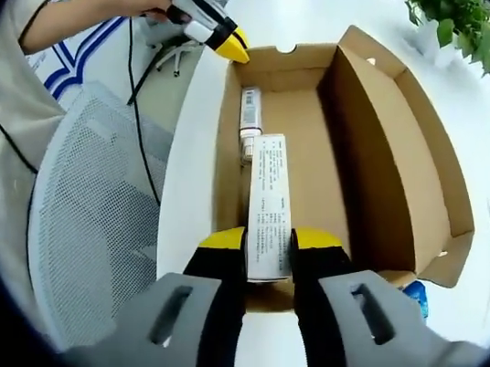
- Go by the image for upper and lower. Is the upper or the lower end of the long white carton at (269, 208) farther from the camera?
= The upper end
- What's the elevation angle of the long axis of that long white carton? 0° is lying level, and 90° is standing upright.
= 15°
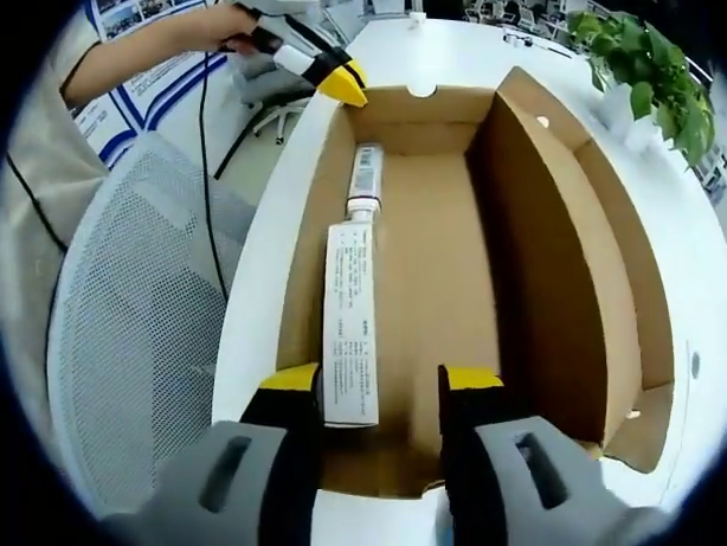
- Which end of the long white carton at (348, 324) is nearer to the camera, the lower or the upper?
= The lower end
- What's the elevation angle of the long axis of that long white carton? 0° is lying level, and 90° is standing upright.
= 2°
